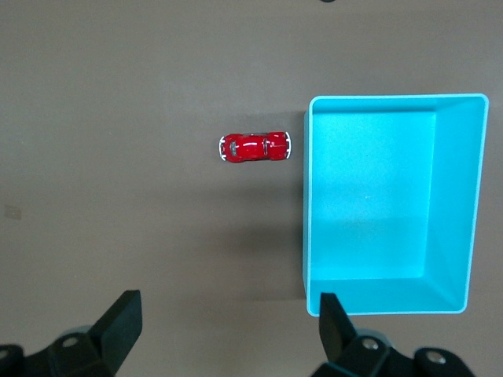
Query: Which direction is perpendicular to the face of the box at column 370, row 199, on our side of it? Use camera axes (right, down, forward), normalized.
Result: [-0.02, 0.16, -0.99]
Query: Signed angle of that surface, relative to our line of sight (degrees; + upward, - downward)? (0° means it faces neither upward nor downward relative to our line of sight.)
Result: -12
